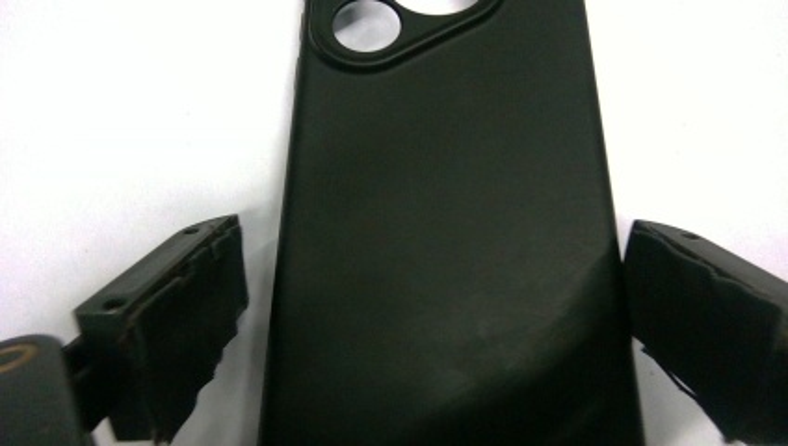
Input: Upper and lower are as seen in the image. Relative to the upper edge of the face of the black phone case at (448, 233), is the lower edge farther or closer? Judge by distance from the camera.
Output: closer
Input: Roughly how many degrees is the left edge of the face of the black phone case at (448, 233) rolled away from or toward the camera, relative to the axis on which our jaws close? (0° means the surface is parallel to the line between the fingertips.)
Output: 2 degrees away
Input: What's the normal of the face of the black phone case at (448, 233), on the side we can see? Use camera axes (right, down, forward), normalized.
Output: [-0.04, -0.25, -0.97]
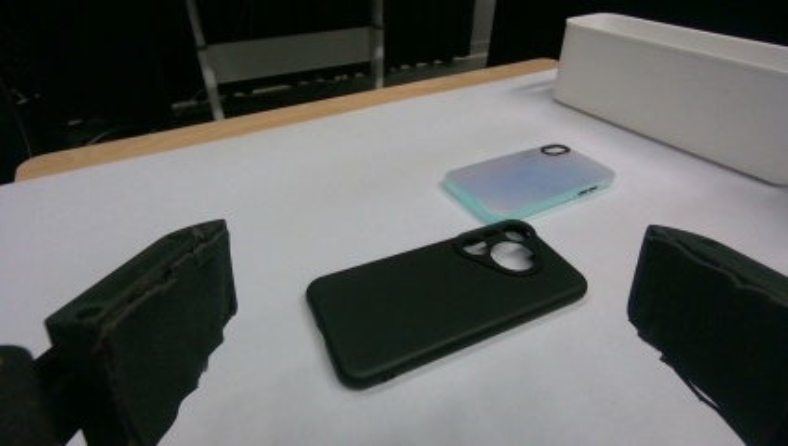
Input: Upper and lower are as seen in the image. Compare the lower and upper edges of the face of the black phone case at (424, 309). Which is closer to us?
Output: lower
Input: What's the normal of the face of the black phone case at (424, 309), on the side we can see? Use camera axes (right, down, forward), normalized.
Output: [0.03, -0.78, -0.62]
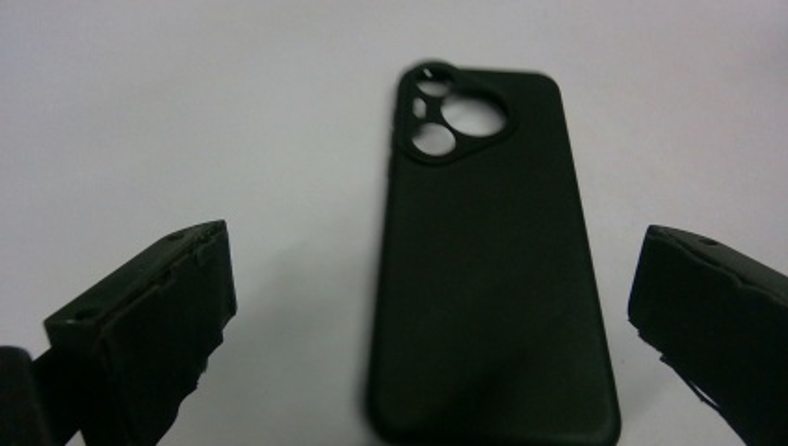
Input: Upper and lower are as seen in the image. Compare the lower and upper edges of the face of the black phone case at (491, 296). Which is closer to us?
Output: lower
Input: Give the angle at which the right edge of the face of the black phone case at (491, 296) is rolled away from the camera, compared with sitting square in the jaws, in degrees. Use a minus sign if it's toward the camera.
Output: -1
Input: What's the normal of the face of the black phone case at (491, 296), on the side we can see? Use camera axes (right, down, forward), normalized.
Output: [-0.01, -0.49, -0.87]
